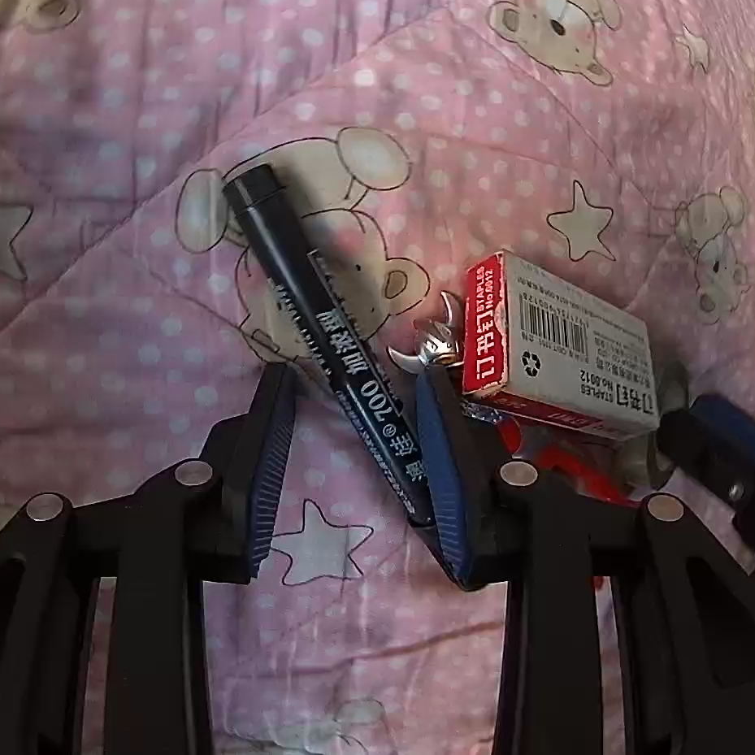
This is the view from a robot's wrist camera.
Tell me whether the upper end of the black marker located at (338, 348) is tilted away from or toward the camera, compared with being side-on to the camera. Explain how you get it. Ends: upper (241, 173); lower (439, 519)
Axis, lower to upper (right, down, forward): [-0.48, -0.84, -0.25]
Result: toward the camera
